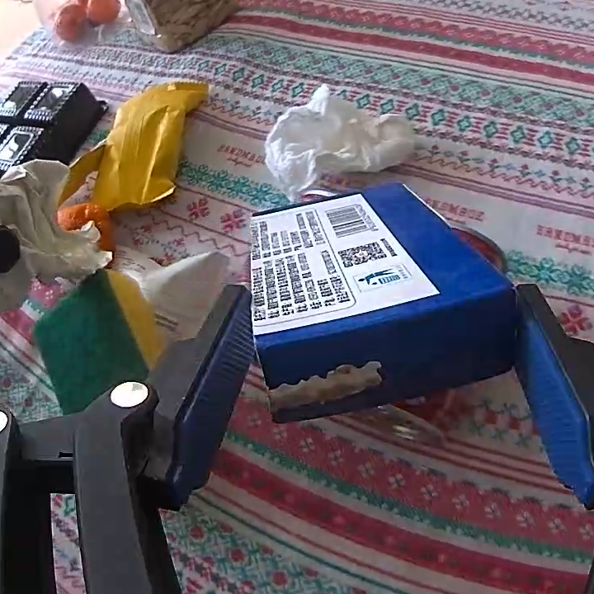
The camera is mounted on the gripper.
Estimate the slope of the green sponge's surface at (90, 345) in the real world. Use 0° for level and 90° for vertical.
15 degrees
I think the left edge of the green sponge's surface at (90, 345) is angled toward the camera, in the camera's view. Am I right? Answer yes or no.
no
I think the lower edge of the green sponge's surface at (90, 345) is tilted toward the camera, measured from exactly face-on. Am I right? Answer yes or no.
yes
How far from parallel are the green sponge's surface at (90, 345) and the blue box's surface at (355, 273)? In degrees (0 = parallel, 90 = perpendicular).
48 degrees
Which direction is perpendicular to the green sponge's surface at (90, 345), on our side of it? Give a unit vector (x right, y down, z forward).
[-0.34, -0.19, -0.92]
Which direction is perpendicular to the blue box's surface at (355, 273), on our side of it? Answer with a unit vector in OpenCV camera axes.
[-0.21, -0.86, -0.47]
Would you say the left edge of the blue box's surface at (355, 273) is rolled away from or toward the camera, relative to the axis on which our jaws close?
away
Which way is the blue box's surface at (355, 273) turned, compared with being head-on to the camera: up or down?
up
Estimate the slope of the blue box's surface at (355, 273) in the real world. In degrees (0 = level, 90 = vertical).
34 degrees
